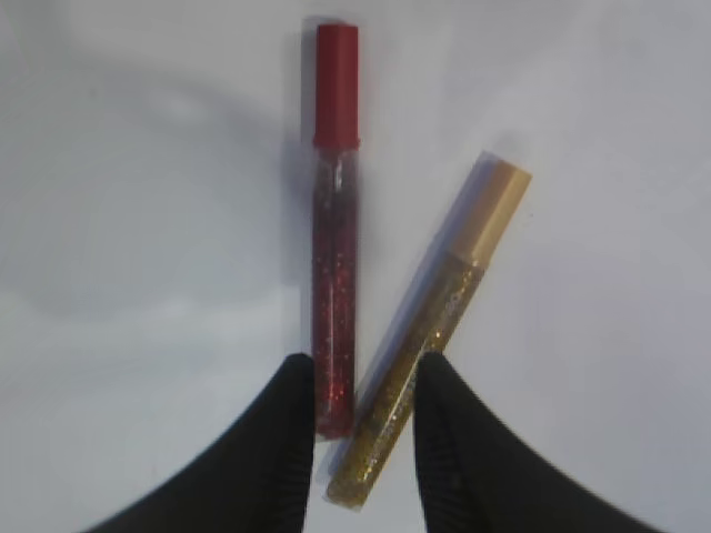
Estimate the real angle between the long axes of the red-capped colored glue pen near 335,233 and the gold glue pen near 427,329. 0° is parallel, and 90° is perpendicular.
23°
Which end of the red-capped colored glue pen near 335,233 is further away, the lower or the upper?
Lower
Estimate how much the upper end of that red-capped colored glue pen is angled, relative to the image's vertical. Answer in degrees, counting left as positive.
0
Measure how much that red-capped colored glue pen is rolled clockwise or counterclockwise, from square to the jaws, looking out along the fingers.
0°
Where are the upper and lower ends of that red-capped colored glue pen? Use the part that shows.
336,24 and 334,438
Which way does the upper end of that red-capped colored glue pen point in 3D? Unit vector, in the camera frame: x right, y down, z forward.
x=0.02, y=-0.95, z=-0.30
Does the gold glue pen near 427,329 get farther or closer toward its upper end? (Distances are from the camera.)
Closer
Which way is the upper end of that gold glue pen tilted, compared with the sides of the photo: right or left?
Right
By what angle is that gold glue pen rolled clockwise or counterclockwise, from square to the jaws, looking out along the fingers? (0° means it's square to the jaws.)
Clockwise by 23°
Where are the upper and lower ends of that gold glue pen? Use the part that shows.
509,162 and 342,507
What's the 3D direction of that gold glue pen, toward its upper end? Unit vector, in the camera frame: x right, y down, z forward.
x=0.40, y=-0.89, z=-0.23
